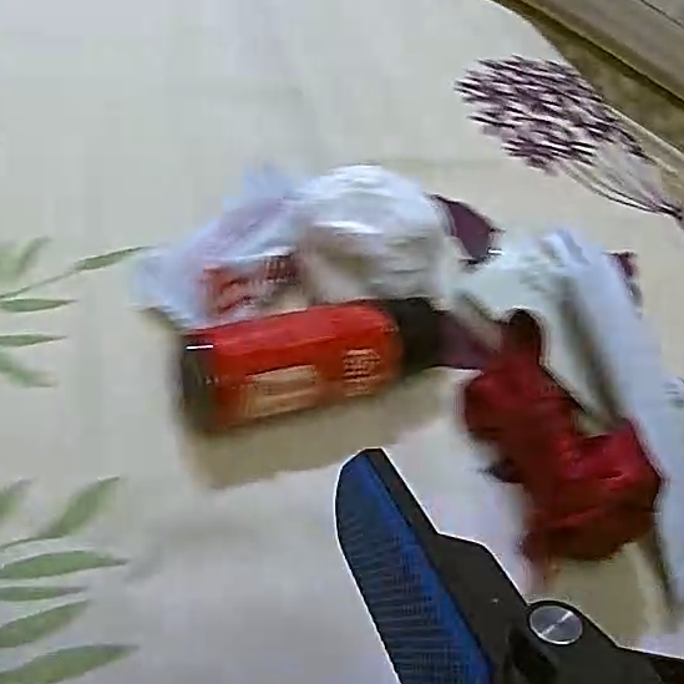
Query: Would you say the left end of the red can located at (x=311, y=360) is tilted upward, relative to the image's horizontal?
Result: nope
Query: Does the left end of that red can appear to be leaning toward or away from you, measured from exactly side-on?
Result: toward
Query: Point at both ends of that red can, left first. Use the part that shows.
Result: (x=179, y=388) and (x=441, y=328)
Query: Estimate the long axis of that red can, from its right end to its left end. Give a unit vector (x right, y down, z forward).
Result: x=-0.81, y=0.17, z=-0.56
